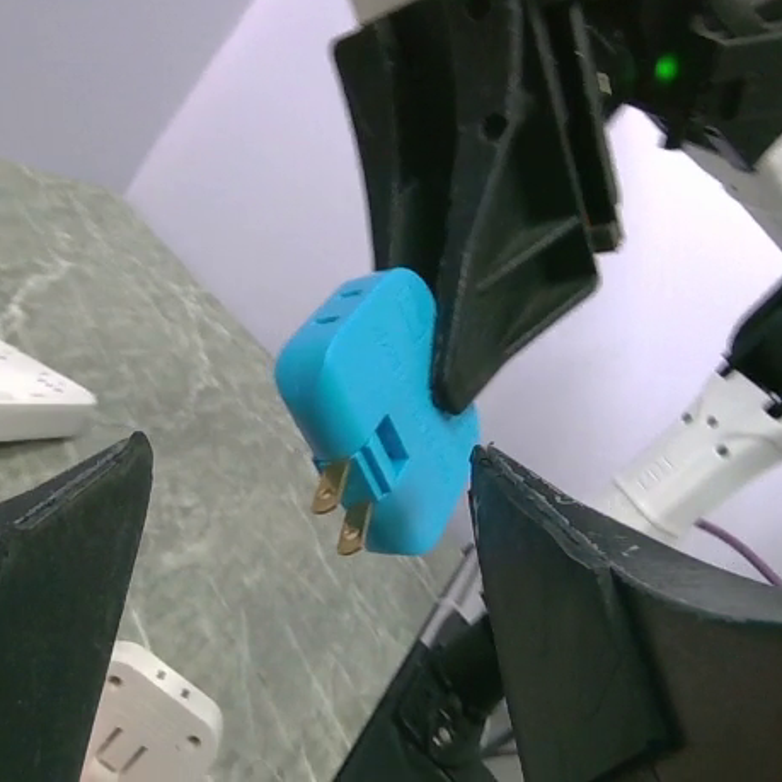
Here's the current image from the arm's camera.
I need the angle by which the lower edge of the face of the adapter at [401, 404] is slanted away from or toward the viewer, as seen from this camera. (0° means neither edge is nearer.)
7° toward.
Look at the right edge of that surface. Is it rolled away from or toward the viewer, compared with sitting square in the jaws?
Away.
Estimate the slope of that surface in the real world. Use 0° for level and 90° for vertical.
42°.
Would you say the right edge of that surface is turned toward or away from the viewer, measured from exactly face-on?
Away.
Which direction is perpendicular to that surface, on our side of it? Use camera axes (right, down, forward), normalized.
[0.82, -0.08, -0.57]
